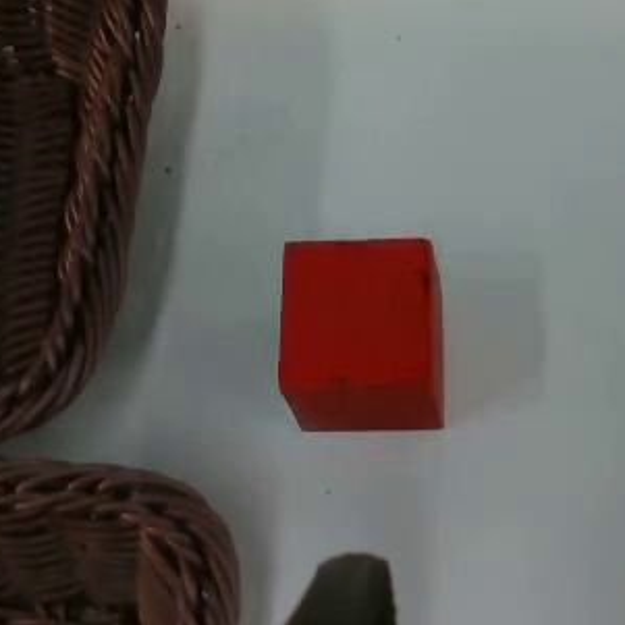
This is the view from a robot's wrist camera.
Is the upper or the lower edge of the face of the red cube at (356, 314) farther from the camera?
upper
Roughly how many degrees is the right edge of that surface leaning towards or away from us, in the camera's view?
towards by 8°
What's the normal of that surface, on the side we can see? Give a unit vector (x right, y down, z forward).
x=-0.16, y=-0.38, z=-0.91
